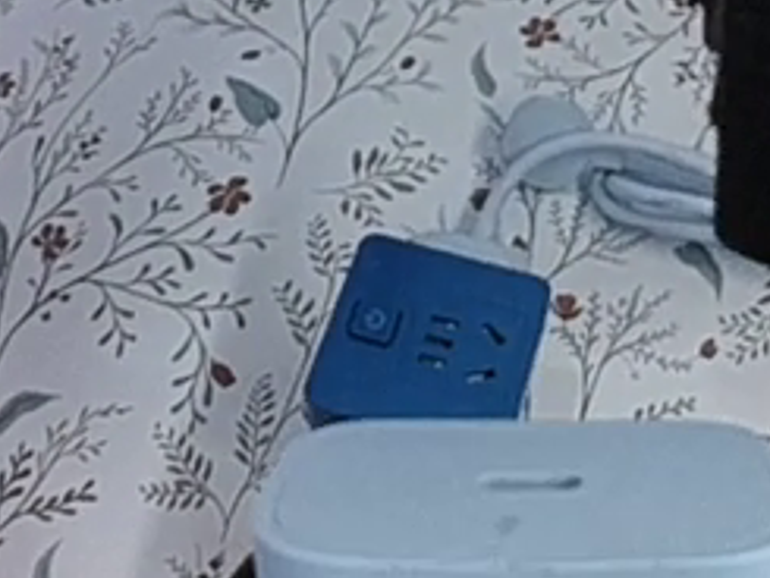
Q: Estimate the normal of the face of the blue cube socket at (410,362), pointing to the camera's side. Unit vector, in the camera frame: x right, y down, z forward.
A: (-0.03, -0.48, -0.88)
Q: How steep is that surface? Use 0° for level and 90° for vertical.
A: 1 degree.
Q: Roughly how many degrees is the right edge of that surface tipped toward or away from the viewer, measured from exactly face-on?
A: 1 degree toward.
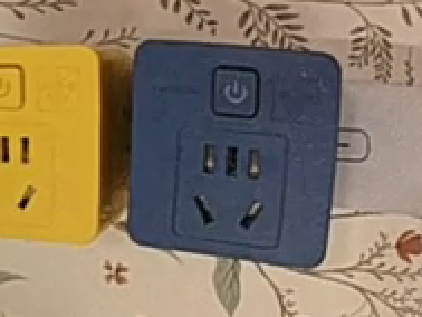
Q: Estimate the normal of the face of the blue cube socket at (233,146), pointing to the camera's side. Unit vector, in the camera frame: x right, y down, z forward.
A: (-0.10, 0.10, -0.99)
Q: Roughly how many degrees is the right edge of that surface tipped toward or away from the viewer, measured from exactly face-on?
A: 4 degrees toward.
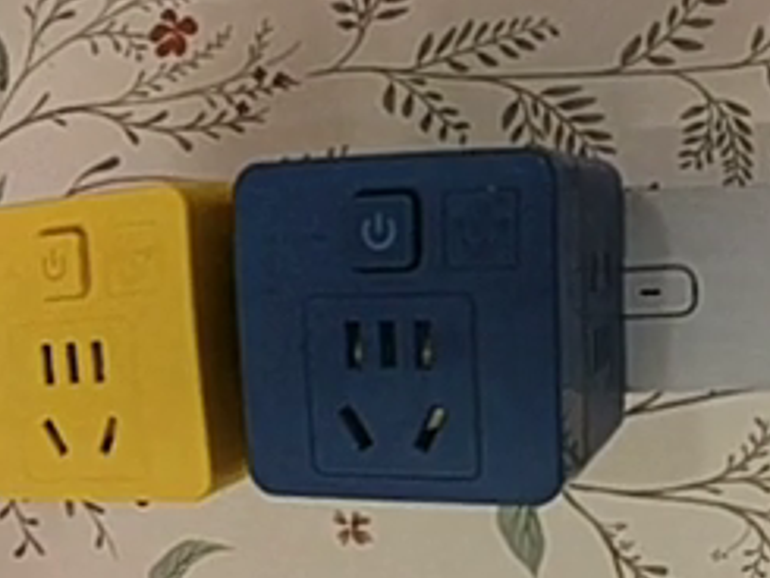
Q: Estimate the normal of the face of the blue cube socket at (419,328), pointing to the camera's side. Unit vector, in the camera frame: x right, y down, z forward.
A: (-0.37, 0.07, -0.93)
